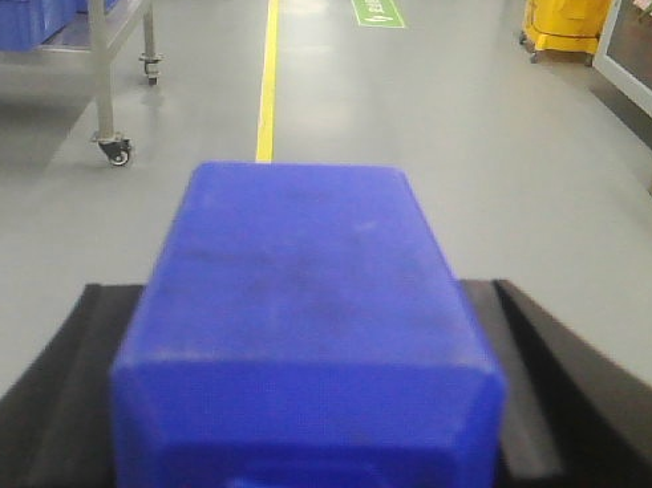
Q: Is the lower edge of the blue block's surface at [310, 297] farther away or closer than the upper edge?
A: closer
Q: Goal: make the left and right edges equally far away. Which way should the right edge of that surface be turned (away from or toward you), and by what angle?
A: turn it toward me by 4°
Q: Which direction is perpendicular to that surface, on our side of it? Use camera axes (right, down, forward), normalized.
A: x=0.05, y=-0.86, z=-0.50
